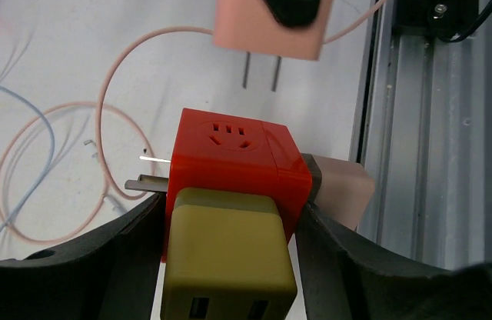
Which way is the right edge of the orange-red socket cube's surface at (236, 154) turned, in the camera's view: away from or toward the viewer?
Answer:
Away from the viewer.
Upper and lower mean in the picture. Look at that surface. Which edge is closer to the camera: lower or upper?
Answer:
The lower edge.
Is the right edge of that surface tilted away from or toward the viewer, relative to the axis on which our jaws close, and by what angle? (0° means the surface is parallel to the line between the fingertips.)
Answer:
11 deg away from the viewer.
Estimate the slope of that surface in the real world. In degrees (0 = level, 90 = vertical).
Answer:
44 deg.
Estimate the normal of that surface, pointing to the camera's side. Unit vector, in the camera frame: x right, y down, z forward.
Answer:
x=0.21, y=-0.85, z=-0.48
